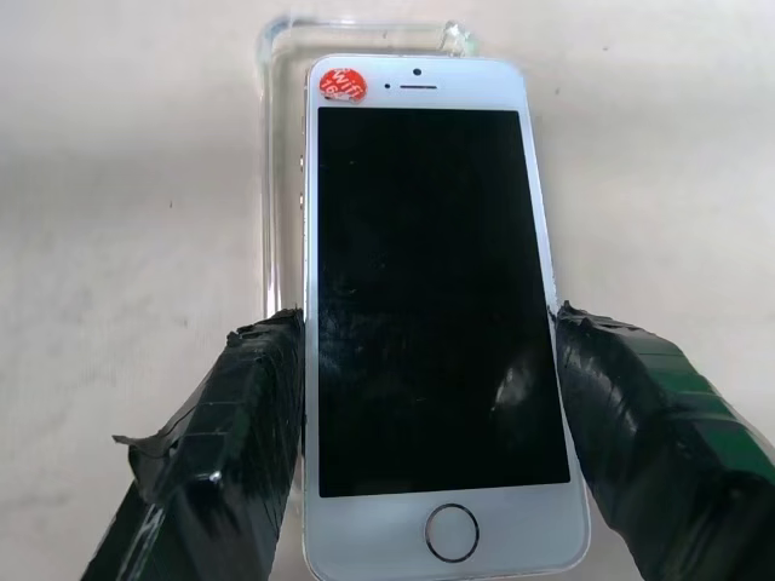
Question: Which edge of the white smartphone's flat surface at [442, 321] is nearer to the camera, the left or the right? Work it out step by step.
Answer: Normal (right, down, forward): x=0.09, y=-0.30, z=-0.95
Result: the left edge

